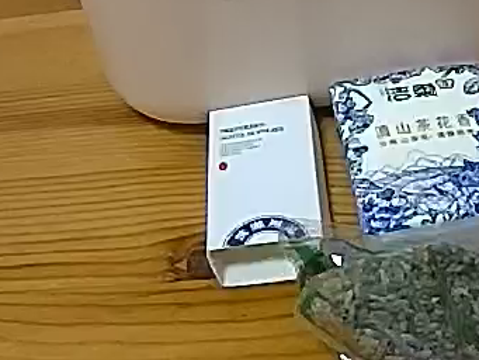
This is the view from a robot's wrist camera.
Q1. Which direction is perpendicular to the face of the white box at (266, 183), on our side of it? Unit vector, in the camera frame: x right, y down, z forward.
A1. [-0.17, -0.72, -0.67]

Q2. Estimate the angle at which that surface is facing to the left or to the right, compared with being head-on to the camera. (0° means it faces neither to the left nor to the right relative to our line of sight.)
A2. 13° to the left

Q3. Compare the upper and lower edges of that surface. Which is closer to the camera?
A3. The lower edge

